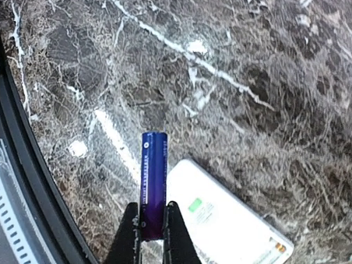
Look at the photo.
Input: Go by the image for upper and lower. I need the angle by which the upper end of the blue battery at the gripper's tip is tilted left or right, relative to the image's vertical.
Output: right by 3 degrees
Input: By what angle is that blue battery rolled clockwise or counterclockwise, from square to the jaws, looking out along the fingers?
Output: clockwise by 5 degrees
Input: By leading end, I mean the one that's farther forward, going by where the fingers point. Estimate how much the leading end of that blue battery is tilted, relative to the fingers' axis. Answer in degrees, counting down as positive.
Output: -46
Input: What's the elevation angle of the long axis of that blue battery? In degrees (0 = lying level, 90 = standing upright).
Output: 2 degrees
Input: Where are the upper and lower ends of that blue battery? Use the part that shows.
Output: (156,132) and (150,240)
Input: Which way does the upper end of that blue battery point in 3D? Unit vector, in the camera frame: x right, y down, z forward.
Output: [0.03, -0.99, 0.12]
